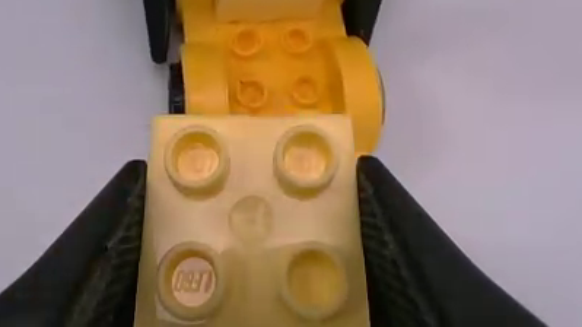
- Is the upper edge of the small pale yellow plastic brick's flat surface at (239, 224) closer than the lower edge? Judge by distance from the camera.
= Nope.
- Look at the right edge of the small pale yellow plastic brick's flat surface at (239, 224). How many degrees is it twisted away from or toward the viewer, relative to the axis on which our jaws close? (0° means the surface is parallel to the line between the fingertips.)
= Away from the viewer by 4°.
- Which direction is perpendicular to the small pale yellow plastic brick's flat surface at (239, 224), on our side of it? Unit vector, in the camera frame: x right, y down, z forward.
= x=0.12, y=-0.27, z=-0.96
